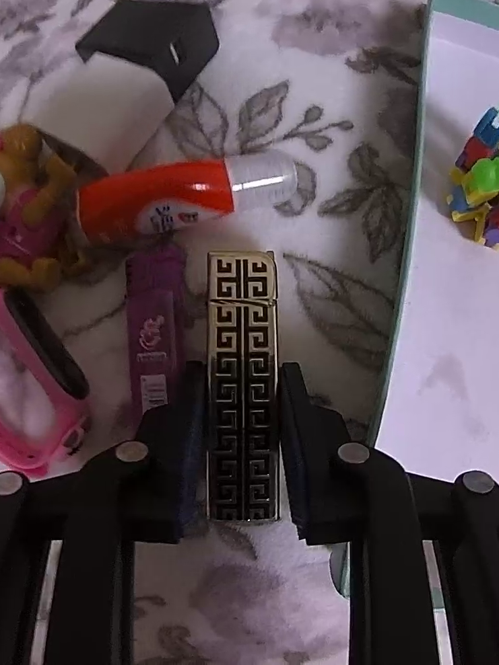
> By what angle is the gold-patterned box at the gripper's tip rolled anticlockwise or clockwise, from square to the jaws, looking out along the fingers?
1° anticlockwise
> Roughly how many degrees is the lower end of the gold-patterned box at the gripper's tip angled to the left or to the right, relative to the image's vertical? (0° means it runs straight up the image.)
1° to the right
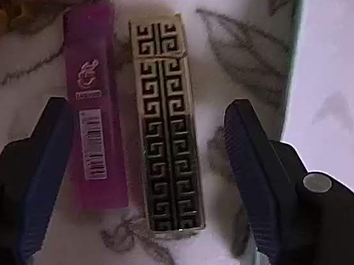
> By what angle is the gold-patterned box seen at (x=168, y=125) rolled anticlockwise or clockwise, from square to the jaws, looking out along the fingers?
5° anticlockwise
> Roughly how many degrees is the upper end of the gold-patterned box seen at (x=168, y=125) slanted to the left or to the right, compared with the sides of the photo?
5° to the left
